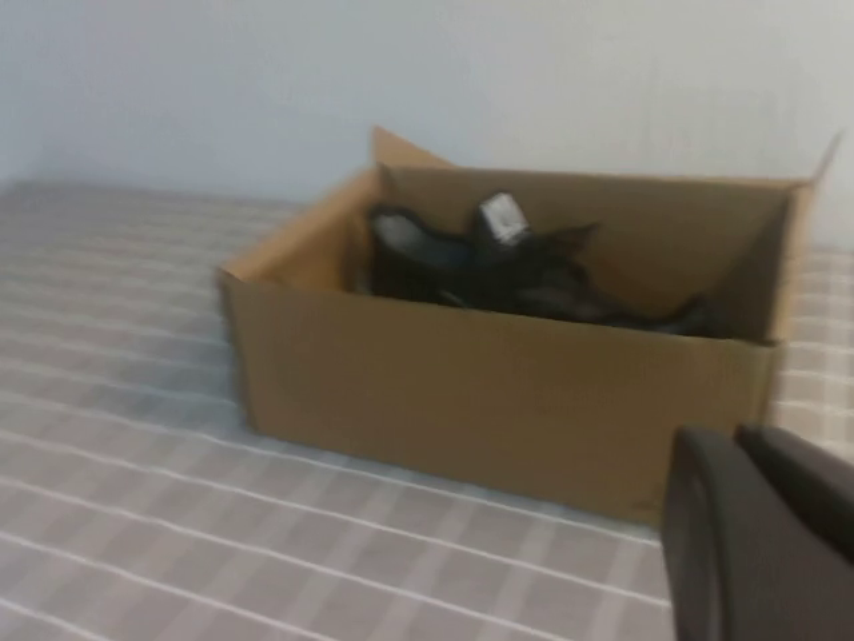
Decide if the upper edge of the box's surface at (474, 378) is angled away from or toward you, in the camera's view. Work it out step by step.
Normal (right, down, forward): (-0.40, 0.48, -0.78)
Result: toward
